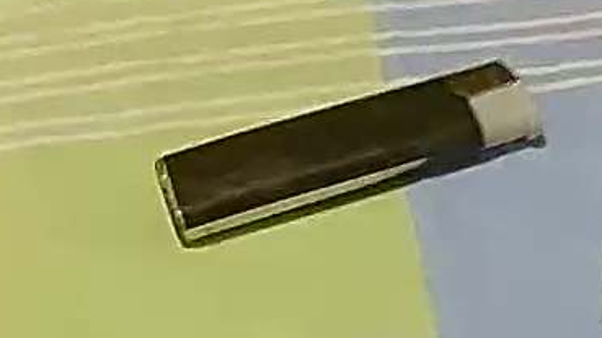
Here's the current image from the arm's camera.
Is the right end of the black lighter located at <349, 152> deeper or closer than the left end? deeper
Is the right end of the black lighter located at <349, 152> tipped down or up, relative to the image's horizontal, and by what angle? up by 17°
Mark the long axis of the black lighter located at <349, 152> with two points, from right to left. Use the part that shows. <534, 97> and <165, 211>
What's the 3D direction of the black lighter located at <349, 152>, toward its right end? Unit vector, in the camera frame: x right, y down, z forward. x=0.94, y=-0.29, z=0.16
